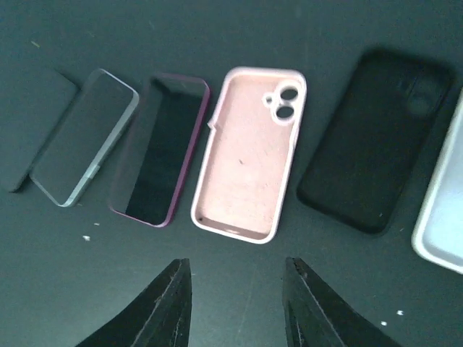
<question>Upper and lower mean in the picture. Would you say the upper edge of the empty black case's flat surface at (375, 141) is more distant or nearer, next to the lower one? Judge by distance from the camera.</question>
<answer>more distant</answer>
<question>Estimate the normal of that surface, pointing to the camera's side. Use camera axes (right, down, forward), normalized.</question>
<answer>[-0.25, -0.19, -0.95]</answer>
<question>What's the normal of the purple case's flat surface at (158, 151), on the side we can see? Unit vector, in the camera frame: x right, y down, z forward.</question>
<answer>[-0.27, -0.18, -0.95]</answer>
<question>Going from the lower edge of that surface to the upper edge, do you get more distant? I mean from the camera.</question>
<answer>yes</answer>
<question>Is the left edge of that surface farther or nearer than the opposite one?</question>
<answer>farther</answer>
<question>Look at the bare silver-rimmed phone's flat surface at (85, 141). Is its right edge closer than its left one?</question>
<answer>yes</answer>
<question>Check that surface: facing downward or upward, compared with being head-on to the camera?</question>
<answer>up</answer>
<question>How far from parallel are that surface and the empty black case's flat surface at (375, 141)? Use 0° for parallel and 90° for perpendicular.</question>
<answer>2°</answer>
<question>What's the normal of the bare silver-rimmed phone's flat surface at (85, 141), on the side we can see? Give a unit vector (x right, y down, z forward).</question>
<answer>[-0.28, -0.18, -0.94]</answer>
